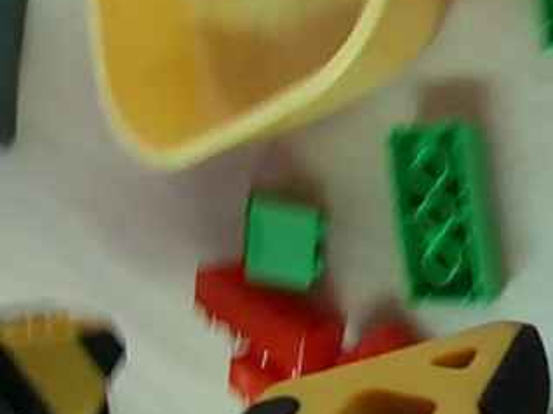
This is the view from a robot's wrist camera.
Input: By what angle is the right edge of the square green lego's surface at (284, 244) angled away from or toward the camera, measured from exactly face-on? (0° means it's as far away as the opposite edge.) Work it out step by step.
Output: Normal (right, down, forward): x=0.08, y=0.23, z=-0.97
Result: Away by 6°
